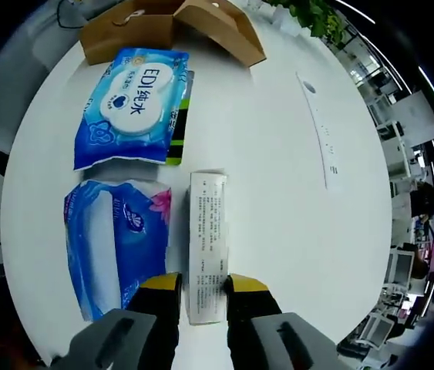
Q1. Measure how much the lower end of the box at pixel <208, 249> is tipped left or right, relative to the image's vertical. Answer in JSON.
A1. {"direction": "left", "degrees": 1}

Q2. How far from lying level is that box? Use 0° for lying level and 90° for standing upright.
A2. 8 degrees.

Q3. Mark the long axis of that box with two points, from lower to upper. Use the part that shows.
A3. <206, 324> and <209, 173>

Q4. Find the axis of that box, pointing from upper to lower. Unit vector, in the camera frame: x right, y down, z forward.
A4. x=0.01, y=0.94, z=-0.35

